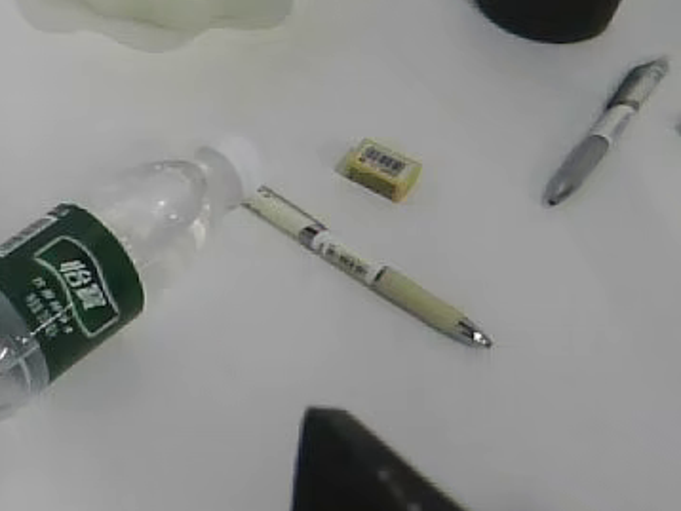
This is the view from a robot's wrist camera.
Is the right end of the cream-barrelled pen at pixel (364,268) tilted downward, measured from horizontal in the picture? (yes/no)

Yes.

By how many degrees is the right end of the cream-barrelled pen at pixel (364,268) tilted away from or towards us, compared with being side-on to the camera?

Towards us by 12 deg.

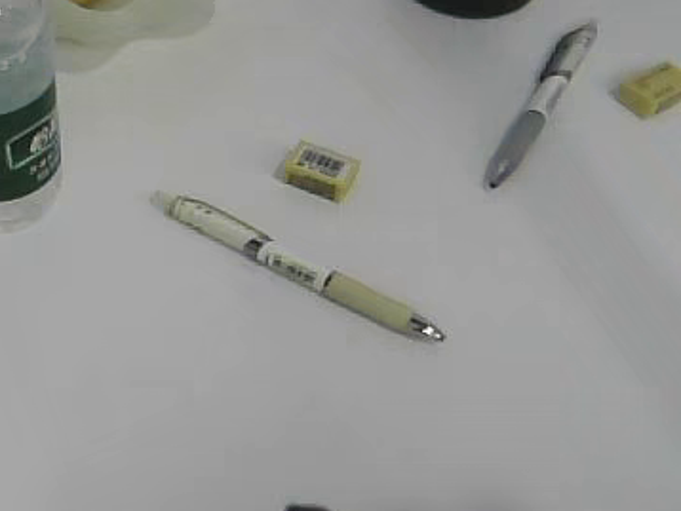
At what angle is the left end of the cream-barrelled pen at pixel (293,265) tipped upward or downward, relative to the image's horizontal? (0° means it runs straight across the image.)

Upward by 27 deg.

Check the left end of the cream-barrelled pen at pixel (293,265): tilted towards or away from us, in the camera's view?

Away from us.

